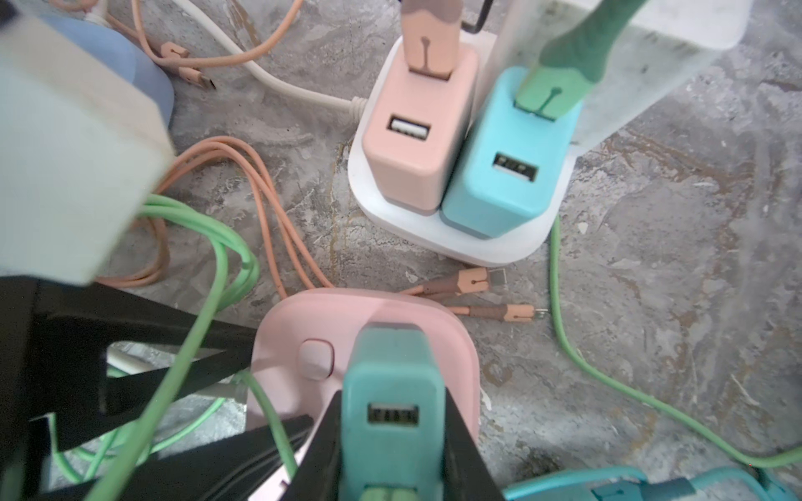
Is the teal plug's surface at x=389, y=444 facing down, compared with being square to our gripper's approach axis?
No.
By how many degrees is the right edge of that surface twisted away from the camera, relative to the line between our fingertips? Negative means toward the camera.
-3
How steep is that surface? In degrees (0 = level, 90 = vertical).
3 degrees.
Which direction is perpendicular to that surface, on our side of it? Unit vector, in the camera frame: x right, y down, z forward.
[0.02, -0.04, -1.00]
